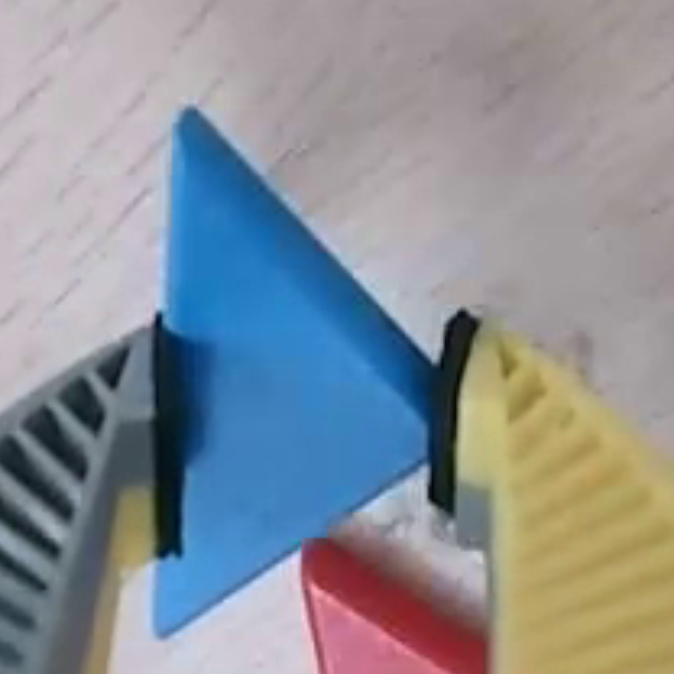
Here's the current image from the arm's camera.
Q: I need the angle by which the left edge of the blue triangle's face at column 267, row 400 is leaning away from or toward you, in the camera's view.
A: 9 deg away
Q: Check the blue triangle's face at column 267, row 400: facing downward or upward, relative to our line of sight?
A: down
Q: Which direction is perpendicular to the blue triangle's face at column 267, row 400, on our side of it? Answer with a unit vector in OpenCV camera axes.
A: x=-0.10, y=0.29, z=-0.95
